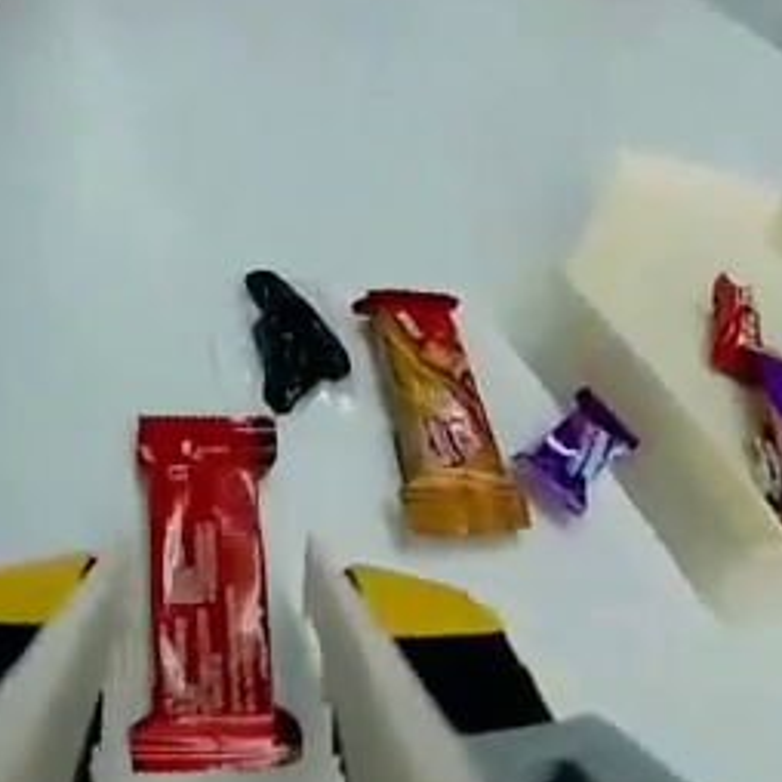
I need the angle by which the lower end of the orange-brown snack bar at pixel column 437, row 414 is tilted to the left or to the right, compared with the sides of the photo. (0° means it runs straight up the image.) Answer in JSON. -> {"direction": "right", "degrees": 14}
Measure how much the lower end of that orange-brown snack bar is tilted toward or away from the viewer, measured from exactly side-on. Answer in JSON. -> {"direction": "toward", "degrees": 34}
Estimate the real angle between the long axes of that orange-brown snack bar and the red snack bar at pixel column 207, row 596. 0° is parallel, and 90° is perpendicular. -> 4 degrees.
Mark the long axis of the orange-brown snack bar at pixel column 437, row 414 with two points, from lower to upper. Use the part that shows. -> column 468, row 548 and column 400, row 282
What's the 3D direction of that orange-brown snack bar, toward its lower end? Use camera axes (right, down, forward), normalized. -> (0.18, 0.79, -0.58)
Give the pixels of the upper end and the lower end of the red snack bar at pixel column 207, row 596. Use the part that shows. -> column 196, row 416 and column 220, row 774
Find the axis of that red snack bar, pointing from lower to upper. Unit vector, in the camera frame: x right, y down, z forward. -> (-0.24, -0.80, 0.55)
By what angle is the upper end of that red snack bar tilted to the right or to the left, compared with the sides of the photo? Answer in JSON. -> {"direction": "left", "degrees": 4}
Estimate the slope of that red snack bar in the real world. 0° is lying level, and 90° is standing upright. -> 2 degrees.
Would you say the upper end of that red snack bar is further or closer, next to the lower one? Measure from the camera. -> Further.
